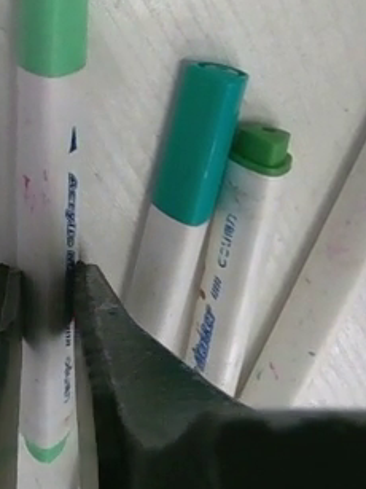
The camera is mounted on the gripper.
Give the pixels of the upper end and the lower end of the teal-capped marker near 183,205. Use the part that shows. 218,63 and 148,346
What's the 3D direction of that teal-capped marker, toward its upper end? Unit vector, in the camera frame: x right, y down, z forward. [0.23, -0.88, -0.42]
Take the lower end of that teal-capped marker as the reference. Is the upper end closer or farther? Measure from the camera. closer
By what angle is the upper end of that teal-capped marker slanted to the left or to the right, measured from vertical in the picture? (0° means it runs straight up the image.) 14° to the right
